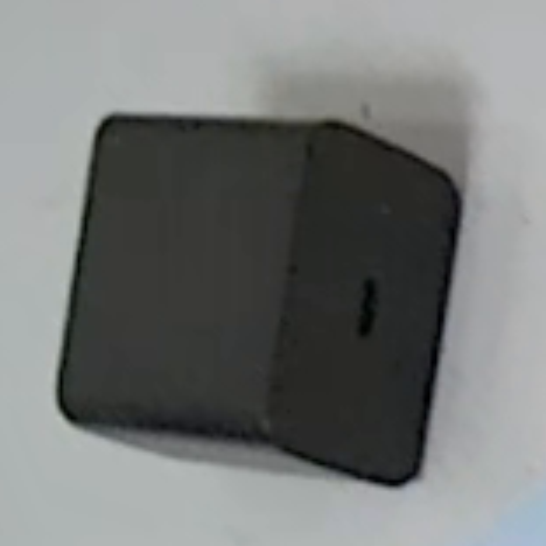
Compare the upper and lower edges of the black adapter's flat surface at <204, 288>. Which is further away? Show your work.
Normal (right, down, forward): (-0.75, -0.30, -0.60)
Result: the upper edge
